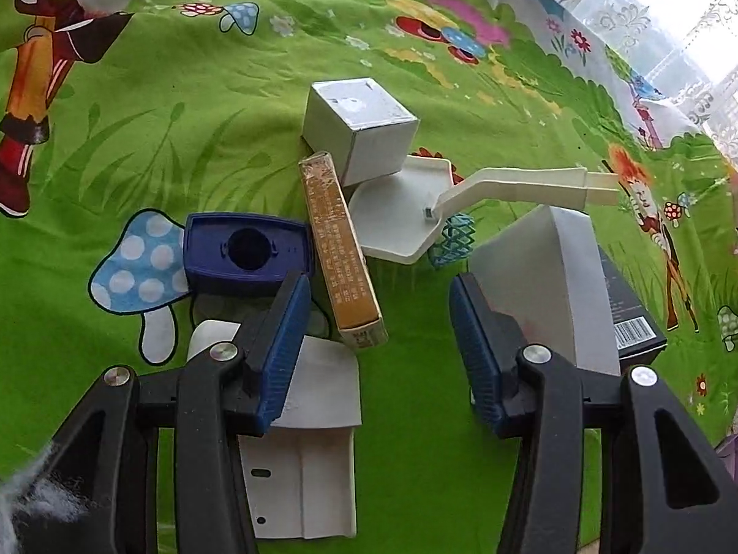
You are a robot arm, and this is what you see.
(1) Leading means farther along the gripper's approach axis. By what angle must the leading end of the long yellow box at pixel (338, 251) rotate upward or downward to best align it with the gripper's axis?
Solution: turn it downward by 34°
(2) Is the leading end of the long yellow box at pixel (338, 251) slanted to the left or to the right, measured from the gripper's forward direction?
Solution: to the left
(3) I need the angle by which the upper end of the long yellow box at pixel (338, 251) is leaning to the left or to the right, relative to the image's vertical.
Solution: to the left by 16°
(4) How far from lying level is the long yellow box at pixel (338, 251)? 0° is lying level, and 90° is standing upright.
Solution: 11°
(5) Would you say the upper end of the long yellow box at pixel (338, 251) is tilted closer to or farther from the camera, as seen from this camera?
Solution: farther from the camera
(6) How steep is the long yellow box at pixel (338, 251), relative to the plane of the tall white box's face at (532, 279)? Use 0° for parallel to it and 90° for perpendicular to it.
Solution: 17°
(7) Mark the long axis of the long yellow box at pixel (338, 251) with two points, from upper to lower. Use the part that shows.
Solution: (312, 155) and (367, 347)
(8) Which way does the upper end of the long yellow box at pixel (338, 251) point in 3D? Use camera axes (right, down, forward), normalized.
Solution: (-0.28, -0.86, 0.42)
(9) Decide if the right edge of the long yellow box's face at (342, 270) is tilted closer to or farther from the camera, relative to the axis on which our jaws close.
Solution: closer to the camera
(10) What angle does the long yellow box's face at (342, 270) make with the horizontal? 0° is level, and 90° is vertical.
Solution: 34°
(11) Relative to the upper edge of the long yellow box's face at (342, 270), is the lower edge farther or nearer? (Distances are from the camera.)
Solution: nearer
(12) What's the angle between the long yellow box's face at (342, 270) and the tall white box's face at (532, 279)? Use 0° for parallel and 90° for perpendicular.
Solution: 55°
